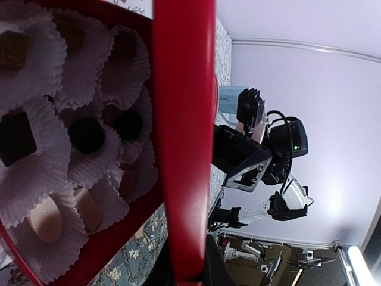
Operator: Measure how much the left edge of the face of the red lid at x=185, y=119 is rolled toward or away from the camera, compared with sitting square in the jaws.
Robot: 0°.
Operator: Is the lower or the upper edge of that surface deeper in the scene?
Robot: The lower edge.
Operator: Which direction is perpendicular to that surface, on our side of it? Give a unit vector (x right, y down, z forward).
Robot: x=0.01, y=0.40, z=-0.92
